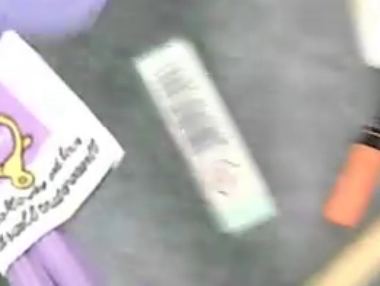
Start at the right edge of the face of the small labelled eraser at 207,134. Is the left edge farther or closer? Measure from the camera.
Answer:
Closer.
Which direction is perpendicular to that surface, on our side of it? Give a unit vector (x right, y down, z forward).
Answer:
(0.15, -0.04, -0.99)
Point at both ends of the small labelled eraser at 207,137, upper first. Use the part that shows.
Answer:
157,45 and 255,226
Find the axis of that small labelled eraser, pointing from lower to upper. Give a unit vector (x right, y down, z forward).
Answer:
(-0.48, -0.87, -0.03)
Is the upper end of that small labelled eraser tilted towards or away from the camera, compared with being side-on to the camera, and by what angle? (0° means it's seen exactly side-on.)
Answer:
Towards the camera by 2 degrees.
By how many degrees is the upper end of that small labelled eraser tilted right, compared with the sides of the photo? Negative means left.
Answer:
-28
